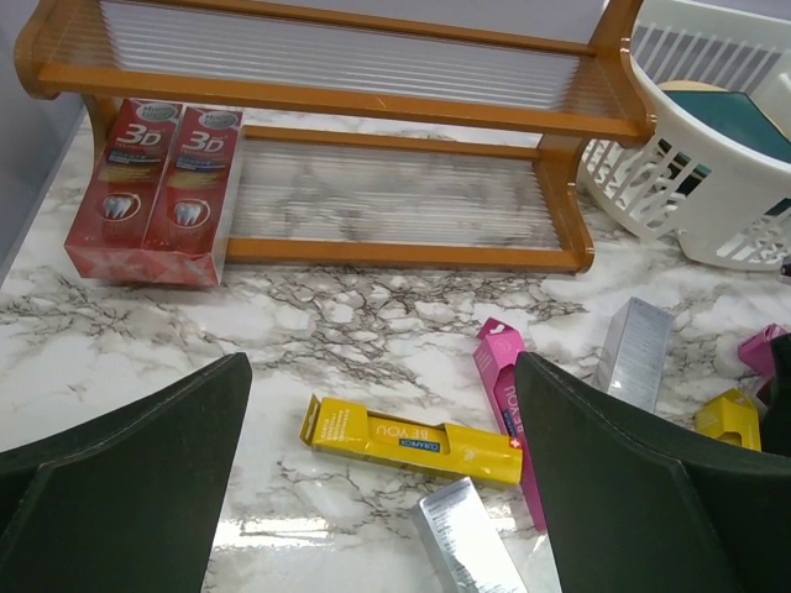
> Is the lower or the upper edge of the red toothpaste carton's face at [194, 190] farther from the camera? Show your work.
Normal (right, down, forward): (0.15, -0.58, -0.80)
Result: The upper edge
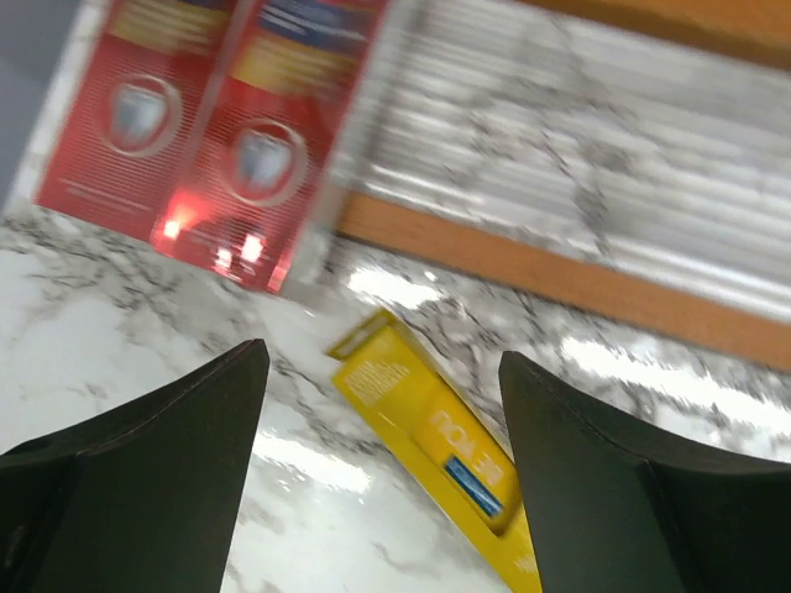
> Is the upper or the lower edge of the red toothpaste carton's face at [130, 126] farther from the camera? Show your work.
Normal (right, down, forward): (-0.06, -0.08, -0.99)
Result: The upper edge
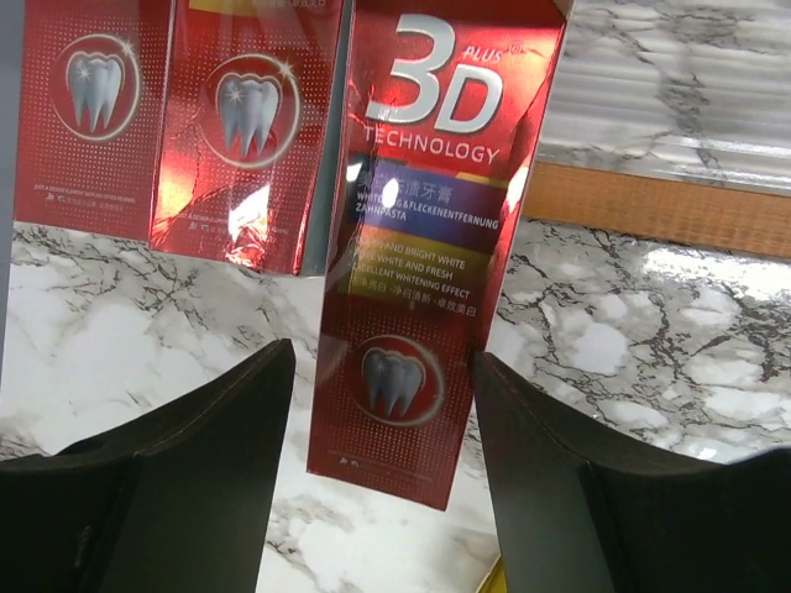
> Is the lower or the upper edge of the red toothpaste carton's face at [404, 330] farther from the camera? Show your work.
Normal (right, down, forward): (-0.24, 0.31, -0.92)
Result: The lower edge
